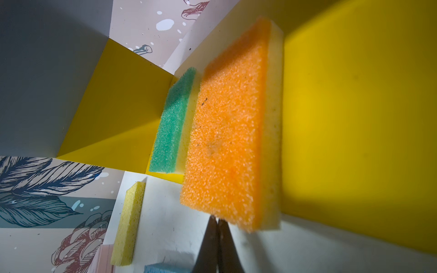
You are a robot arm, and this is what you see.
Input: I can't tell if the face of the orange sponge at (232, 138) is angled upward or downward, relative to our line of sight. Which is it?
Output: up
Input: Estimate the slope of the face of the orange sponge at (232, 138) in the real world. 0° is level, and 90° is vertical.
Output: 1°
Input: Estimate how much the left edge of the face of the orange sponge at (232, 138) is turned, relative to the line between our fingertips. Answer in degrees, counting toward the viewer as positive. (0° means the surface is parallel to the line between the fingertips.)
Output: -50
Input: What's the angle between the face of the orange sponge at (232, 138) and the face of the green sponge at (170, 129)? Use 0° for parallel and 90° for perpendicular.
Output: 1°
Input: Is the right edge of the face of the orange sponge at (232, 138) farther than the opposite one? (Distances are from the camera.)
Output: no
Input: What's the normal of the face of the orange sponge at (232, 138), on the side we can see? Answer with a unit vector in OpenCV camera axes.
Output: (-0.76, -0.27, -0.59)
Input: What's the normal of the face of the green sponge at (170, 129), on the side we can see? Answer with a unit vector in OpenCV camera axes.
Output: (-0.75, -0.29, -0.59)
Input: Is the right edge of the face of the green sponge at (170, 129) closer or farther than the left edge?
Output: closer
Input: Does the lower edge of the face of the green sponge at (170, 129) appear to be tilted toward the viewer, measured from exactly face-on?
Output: yes
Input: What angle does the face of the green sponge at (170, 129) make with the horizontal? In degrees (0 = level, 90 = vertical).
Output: 1°
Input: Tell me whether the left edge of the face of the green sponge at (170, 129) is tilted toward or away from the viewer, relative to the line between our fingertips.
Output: away
